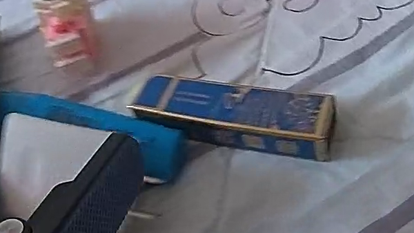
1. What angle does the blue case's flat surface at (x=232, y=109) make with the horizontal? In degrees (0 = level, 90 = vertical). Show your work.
Normal (right, down, forward): (-0.28, -0.58, -0.77)
Up: (-0.24, -0.60, -0.77)
Result: 3°
